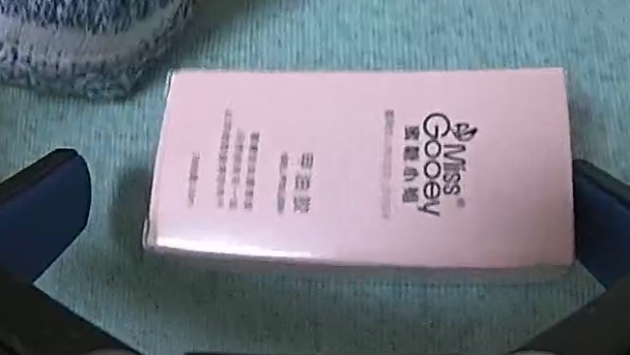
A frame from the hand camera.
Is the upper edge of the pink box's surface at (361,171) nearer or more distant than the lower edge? More distant.
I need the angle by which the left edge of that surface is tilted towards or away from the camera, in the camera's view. 3 degrees away.
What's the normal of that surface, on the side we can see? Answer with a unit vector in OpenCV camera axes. (-0.11, -0.21, -0.97)
